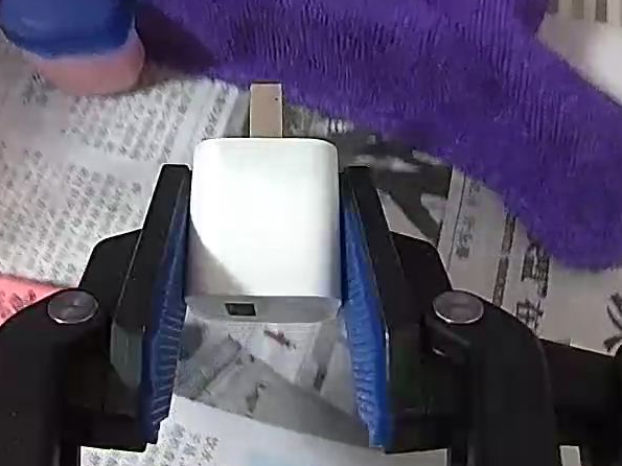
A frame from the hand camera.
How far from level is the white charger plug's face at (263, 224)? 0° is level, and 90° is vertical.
5°
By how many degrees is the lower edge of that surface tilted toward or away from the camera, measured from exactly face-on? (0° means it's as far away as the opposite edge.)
13° toward the camera
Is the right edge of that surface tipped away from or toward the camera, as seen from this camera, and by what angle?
5° toward the camera
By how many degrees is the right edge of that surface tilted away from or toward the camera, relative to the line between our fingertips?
4° toward the camera
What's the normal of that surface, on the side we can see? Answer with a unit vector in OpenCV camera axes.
(-0.01, -0.21, -0.98)
